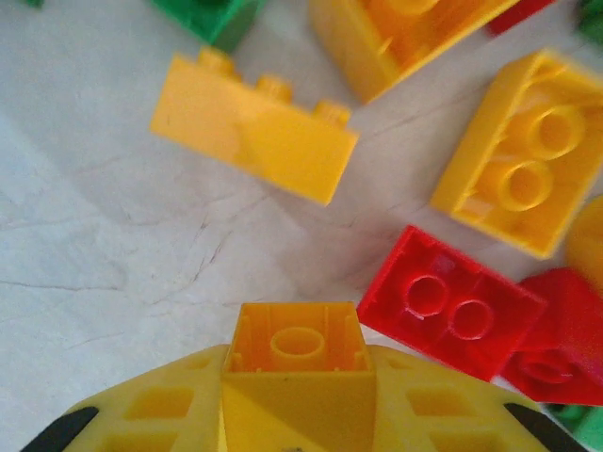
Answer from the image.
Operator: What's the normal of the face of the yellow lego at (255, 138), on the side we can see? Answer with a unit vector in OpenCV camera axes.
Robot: [0.01, 0.21, -0.98]
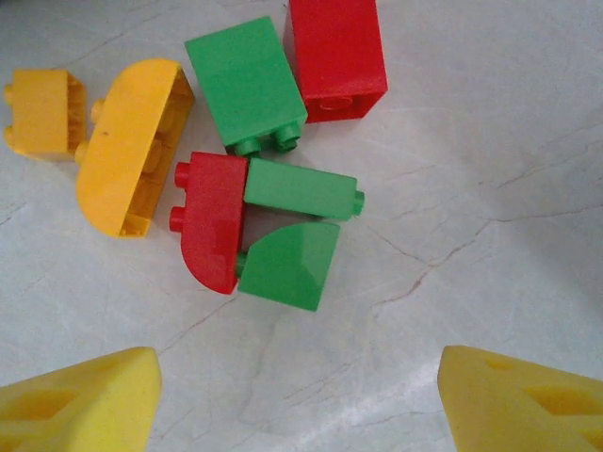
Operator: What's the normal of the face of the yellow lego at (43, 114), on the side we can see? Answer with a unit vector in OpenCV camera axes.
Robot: [0.10, -0.04, -0.99]
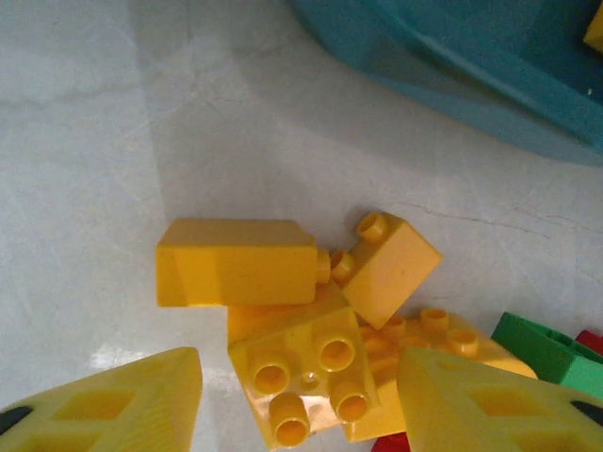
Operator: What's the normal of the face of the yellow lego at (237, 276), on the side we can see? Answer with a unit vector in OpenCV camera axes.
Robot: [0.19, 0.21, -0.96]
